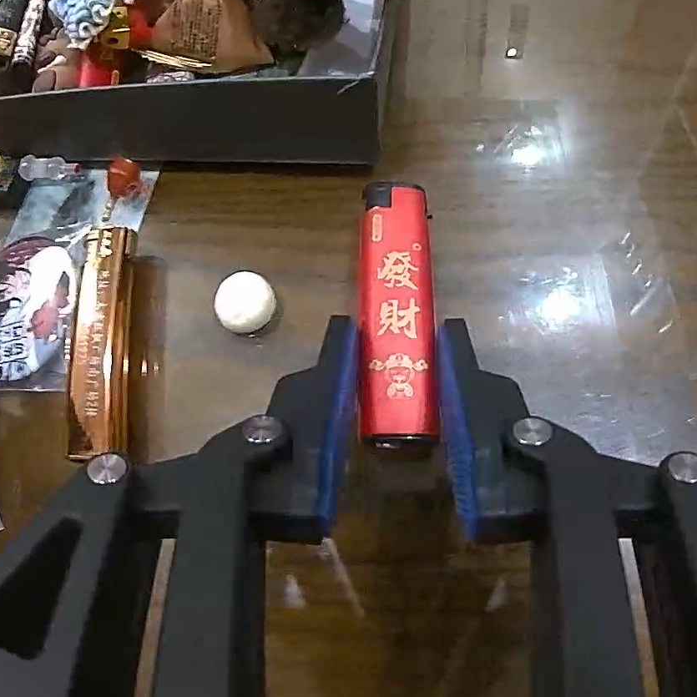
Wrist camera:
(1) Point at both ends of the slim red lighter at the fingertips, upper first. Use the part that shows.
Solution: [392, 182] and [399, 445]
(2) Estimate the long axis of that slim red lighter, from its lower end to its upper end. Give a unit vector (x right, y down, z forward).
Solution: x=0.02, y=-0.93, z=0.36
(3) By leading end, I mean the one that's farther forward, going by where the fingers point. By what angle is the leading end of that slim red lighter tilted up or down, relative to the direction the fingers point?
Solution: 37 degrees up
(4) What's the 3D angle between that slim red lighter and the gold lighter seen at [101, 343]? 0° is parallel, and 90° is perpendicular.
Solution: 9 degrees
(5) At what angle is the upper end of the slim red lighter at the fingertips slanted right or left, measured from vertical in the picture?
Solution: 1 degree left
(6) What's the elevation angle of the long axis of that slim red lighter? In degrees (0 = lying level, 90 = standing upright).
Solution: 2 degrees
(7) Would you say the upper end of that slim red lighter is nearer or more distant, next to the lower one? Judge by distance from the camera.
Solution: more distant
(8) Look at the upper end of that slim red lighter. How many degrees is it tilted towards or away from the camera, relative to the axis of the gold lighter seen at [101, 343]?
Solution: 2 degrees away
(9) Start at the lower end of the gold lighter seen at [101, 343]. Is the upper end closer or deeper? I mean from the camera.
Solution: deeper
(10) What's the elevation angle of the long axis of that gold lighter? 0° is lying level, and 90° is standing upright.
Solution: 0 degrees
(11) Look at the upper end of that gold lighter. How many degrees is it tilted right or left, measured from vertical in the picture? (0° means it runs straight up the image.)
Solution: 4 degrees right
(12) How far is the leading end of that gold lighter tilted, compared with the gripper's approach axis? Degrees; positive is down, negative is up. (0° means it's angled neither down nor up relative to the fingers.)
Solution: -39
